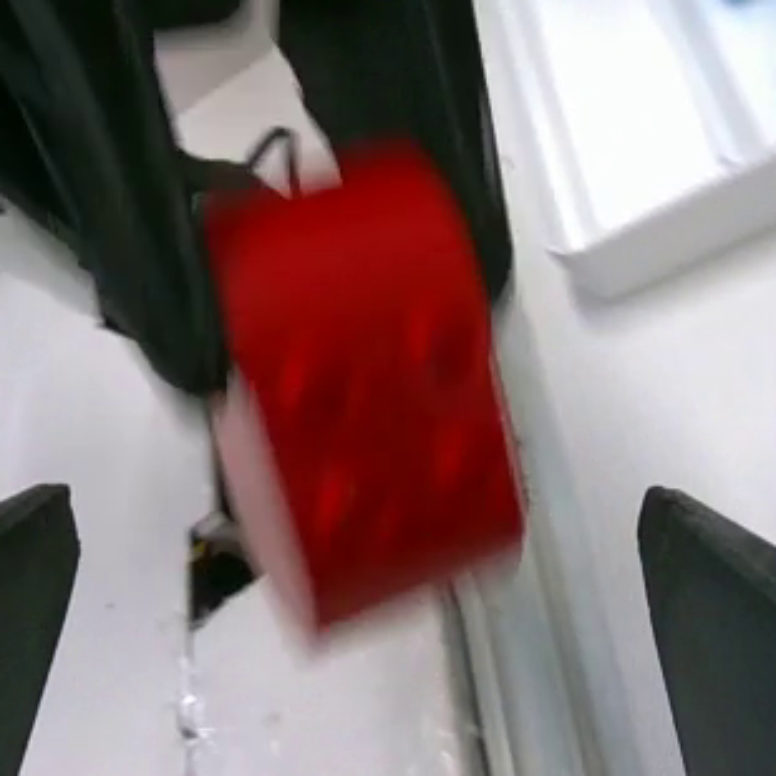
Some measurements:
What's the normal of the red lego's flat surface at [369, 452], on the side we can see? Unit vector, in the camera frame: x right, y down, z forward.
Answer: x=0.26, y=0.17, z=-0.95
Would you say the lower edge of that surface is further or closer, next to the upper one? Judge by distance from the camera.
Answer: further
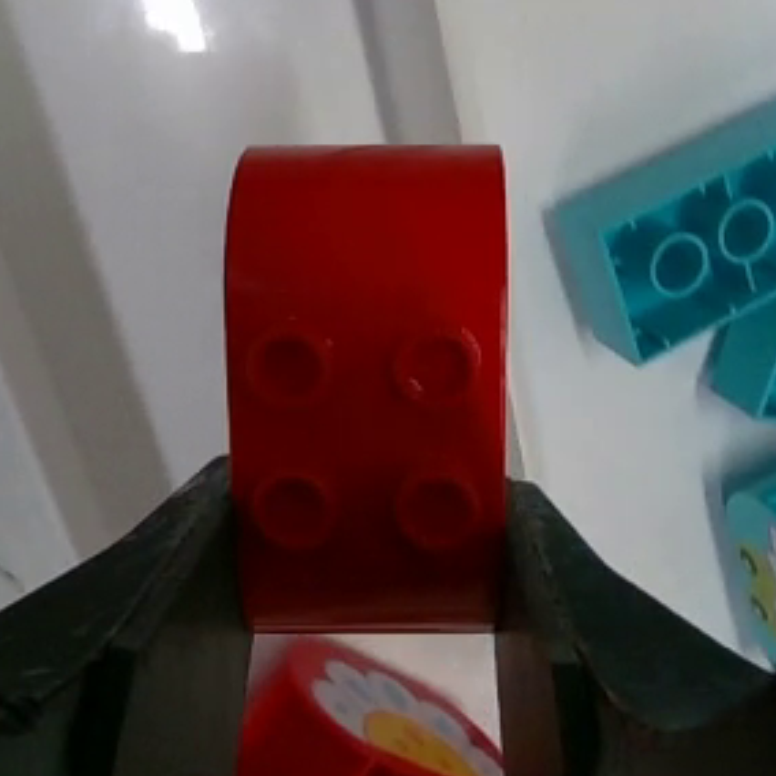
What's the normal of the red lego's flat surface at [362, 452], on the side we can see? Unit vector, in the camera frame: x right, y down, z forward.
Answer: x=-0.04, y=0.24, z=-0.97
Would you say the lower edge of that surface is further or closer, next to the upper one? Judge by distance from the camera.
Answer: further
